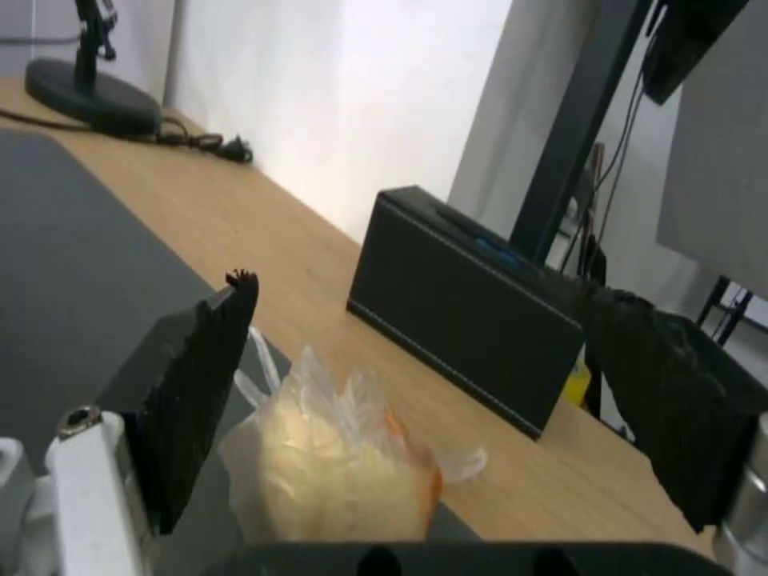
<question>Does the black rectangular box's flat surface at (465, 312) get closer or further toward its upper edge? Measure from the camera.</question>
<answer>closer</answer>
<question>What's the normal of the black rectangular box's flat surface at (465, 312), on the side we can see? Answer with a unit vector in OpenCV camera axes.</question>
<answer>[-0.38, 0.23, -0.90]</answer>
